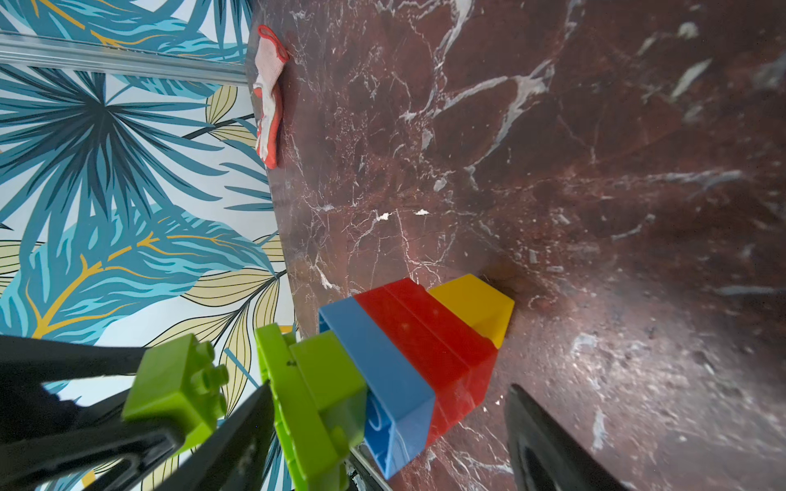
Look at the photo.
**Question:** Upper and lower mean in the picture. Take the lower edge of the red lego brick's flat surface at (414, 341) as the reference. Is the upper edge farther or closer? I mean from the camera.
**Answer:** Farther.

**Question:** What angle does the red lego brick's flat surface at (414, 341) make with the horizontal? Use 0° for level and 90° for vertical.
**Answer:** 90°.

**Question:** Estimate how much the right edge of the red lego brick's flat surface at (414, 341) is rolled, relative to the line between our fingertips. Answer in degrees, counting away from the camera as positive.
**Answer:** 5

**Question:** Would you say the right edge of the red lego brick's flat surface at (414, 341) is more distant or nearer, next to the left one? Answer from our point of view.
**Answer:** More distant.

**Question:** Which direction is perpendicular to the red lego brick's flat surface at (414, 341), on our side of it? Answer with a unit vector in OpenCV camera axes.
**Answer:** x=0.09, y=-0.89, z=-0.44

